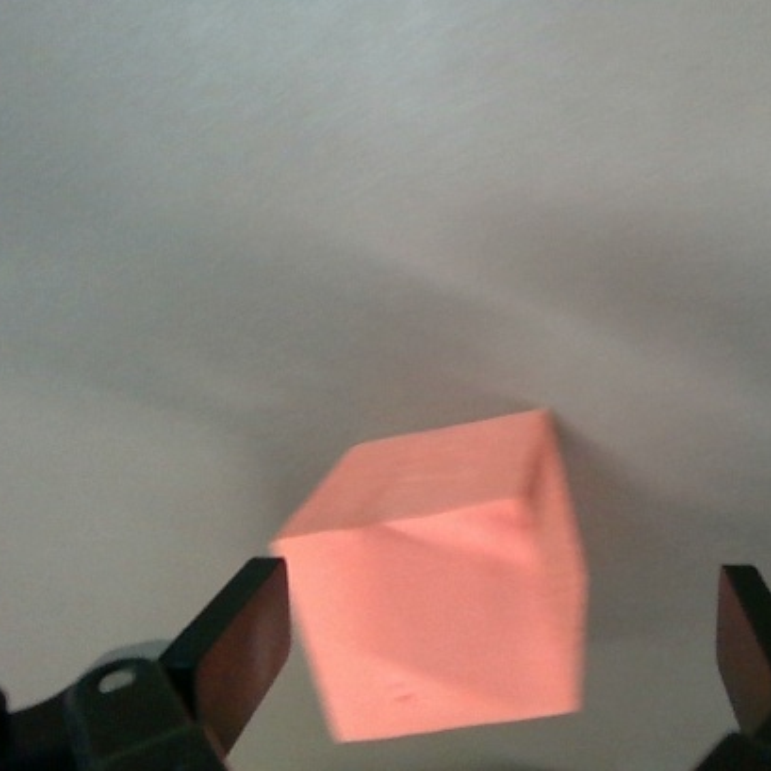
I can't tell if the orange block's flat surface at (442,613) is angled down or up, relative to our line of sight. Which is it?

down

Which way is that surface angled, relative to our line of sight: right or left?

left

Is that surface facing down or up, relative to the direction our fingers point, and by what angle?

down by 8°

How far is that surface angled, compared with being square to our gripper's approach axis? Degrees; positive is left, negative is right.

3

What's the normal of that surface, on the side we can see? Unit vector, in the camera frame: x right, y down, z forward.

x=-0.26, y=0.31, z=-0.92

